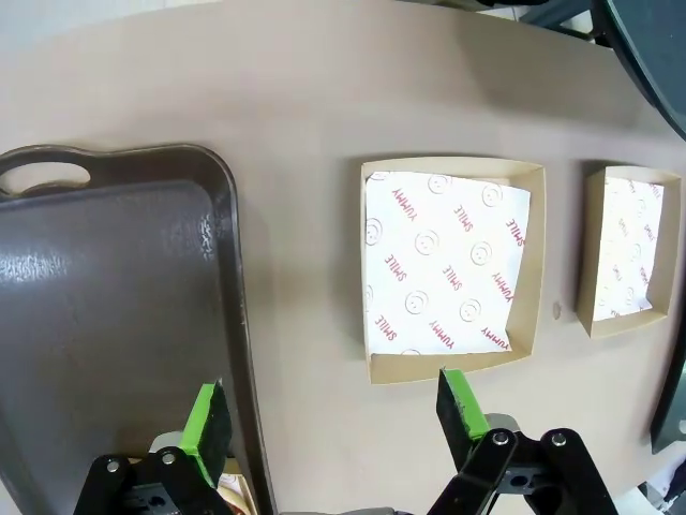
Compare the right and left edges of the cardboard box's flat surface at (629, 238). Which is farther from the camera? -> the right edge
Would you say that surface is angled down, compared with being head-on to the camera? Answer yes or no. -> yes
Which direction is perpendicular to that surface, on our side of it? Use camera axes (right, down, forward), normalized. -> (0.17, 0.18, -0.97)
